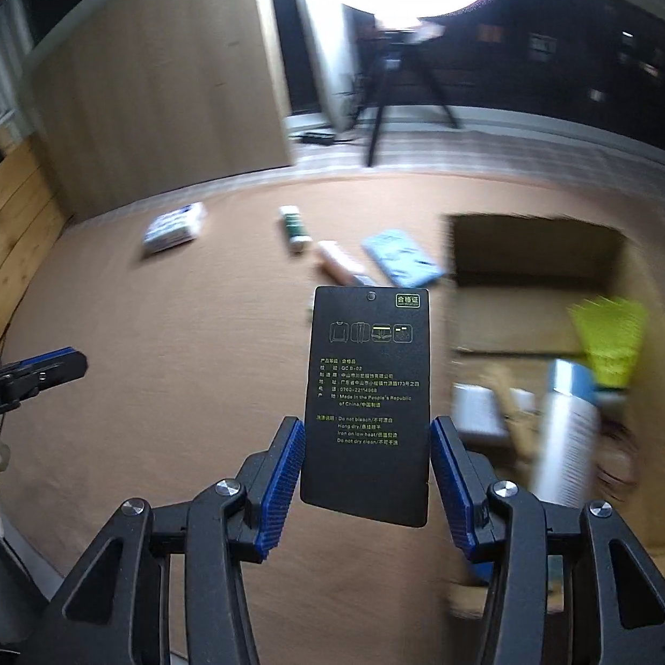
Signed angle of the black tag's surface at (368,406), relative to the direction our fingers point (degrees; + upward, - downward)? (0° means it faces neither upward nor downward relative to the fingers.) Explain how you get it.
Normal (right, down, forward): (-0.16, -0.37, -0.92)
Fingers: (0.09, -0.23, 0.97)
Result: 35
